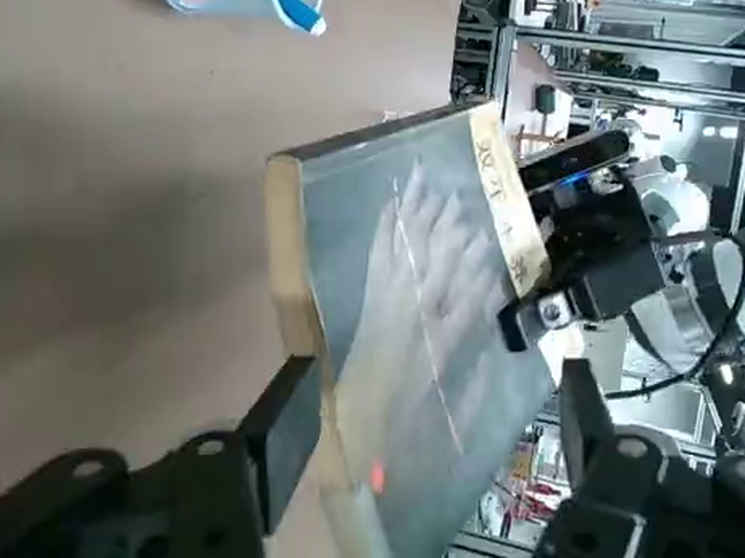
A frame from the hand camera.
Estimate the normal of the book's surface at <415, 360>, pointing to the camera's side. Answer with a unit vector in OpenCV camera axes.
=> x=0.81, y=-0.07, z=-0.58
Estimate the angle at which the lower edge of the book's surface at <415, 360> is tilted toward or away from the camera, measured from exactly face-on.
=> 1 degree toward
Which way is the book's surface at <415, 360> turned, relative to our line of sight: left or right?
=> Right
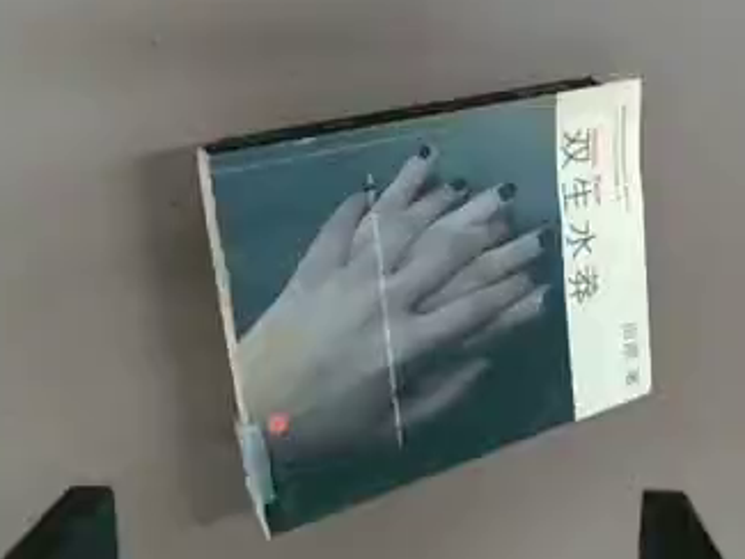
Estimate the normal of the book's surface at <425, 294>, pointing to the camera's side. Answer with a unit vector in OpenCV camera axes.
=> x=0.44, y=0.24, z=-0.87
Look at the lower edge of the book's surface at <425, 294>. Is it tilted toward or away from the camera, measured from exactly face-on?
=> Away
